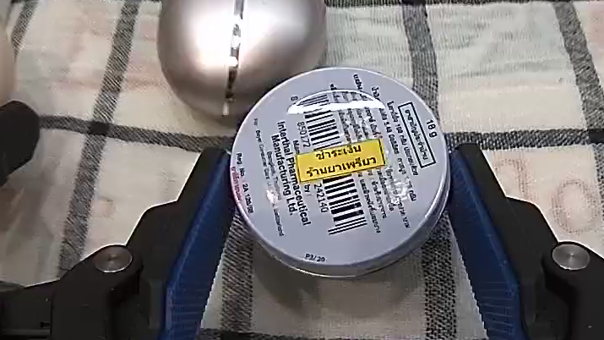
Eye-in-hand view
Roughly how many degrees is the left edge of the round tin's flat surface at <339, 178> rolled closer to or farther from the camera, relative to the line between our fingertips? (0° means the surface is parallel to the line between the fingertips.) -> farther by 6°
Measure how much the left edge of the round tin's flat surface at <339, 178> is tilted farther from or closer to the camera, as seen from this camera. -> farther by 6°
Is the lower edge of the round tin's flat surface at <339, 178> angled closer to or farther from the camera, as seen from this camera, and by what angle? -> closer by 21°
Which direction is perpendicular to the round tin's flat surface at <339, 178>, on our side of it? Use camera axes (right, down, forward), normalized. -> x=-0.15, y=-0.38, z=-0.91
